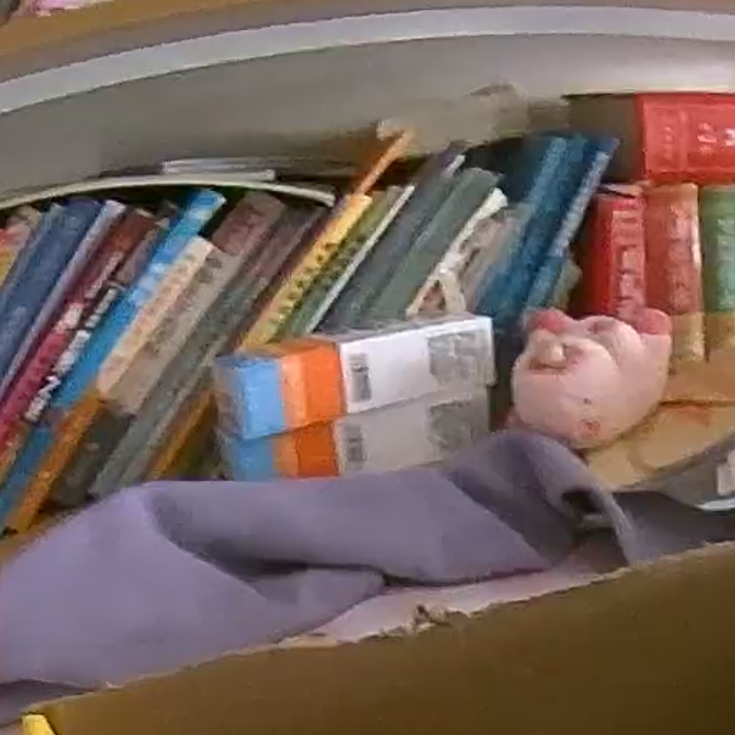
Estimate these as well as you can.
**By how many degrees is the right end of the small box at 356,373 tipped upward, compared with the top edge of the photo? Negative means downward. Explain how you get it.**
Ends: right 495,345; left 219,408
Result: 13

